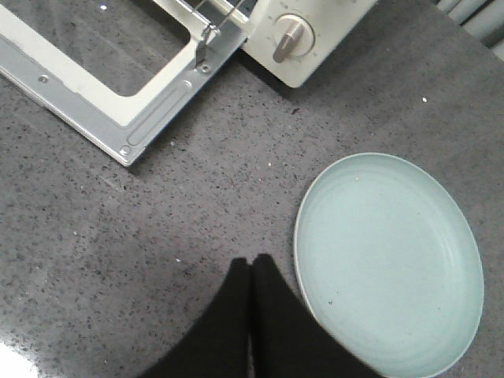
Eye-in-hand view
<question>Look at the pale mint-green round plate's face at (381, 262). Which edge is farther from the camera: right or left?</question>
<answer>Right</answer>
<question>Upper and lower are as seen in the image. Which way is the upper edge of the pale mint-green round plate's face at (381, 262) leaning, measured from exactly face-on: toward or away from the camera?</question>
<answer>Away</answer>
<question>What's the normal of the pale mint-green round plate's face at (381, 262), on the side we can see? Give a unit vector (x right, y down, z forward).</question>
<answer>[0.35, -0.31, -0.89]</answer>
